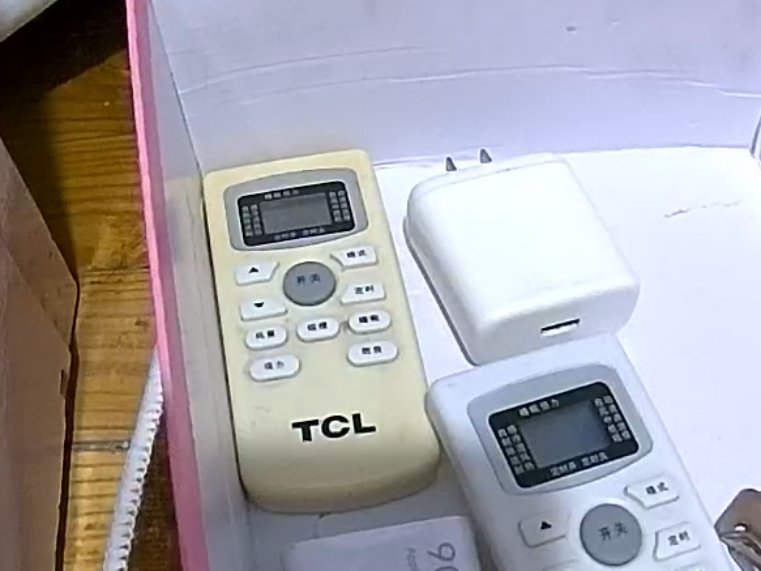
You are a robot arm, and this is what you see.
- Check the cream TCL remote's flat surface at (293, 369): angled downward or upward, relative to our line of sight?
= up
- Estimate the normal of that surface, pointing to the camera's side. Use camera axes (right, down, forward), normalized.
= (0.01, -0.59, -0.81)
